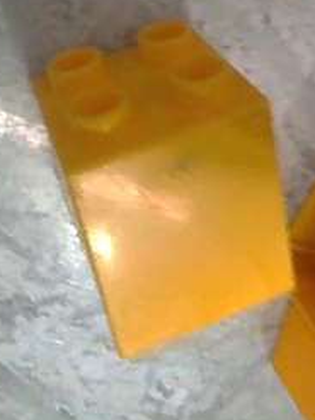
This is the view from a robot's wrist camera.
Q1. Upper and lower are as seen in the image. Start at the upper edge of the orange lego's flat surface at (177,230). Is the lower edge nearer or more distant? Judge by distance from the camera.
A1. more distant

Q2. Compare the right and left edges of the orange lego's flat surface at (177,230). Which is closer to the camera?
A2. left

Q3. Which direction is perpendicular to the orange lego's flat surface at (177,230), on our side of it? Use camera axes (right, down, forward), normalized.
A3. x=0.30, y=0.58, z=-0.75

